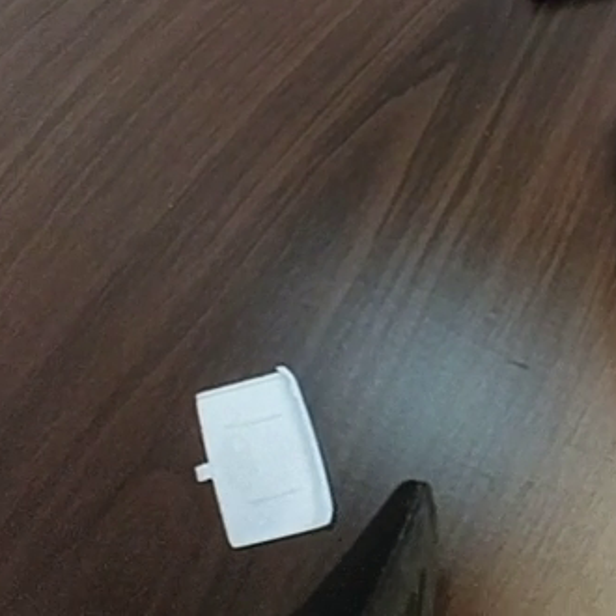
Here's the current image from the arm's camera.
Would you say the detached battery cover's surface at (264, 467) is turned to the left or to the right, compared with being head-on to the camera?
left
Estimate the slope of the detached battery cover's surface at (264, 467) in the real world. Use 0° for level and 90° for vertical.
2 degrees
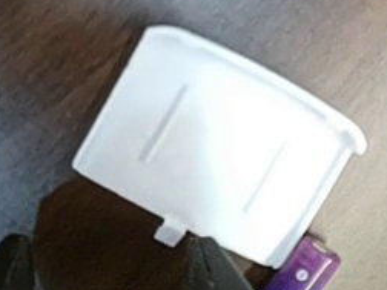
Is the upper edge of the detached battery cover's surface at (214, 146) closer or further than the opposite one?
closer
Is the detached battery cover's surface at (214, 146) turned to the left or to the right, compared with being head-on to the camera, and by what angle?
right by 6 degrees
